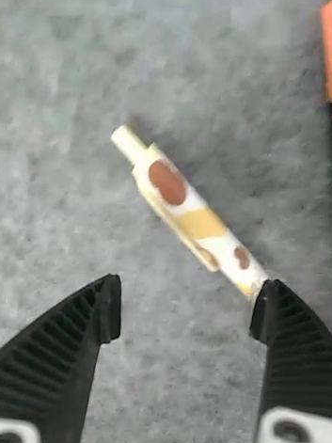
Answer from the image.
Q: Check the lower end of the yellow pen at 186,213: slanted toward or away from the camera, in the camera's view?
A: Away.
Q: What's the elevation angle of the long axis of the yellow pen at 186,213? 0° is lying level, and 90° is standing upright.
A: 1°.
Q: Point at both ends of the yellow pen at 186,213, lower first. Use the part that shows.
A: 259,297 and 115,130
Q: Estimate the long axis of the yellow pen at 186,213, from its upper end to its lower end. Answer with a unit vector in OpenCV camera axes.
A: [0.63, 0.71, 0.30]
